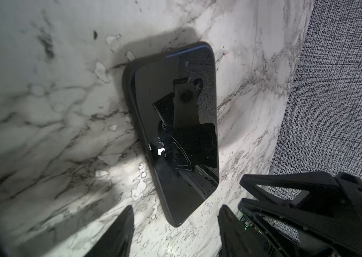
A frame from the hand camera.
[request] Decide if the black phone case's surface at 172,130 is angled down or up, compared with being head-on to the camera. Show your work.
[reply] Normal (right, down, forward): [0.61, 0.29, -0.74]
Result: Down
